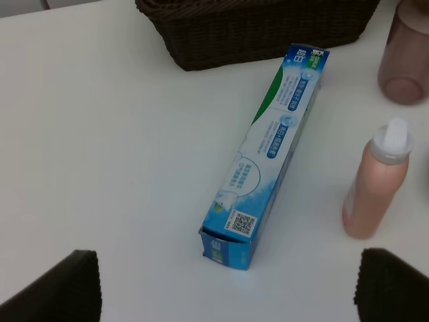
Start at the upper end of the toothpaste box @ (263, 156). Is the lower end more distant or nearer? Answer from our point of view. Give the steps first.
Ends: lower (219, 262); upper (310, 44)
Axis, upper to lower (right, down, forward): x=-0.38, y=0.76, z=-0.53
Result: nearer
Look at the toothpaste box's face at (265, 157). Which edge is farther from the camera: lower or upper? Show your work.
Normal (right, down, forward): x=-0.06, y=-0.59, z=-0.80
Result: upper
